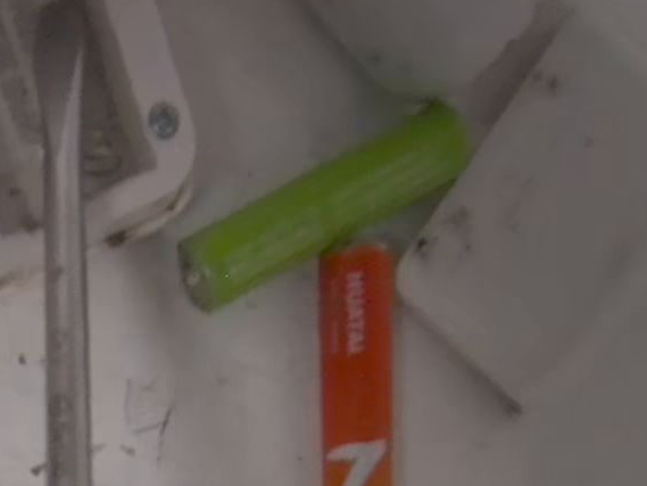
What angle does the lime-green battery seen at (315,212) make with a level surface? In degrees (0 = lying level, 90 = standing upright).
1°
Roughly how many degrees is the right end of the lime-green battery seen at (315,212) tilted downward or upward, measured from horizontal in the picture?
28° up
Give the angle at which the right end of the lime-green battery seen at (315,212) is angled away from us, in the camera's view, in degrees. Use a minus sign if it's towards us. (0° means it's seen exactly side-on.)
30
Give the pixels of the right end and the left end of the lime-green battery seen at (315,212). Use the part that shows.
(469,130) and (183,283)
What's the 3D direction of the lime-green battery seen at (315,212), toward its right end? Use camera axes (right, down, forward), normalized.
x=0.80, y=-0.35, z=0.48
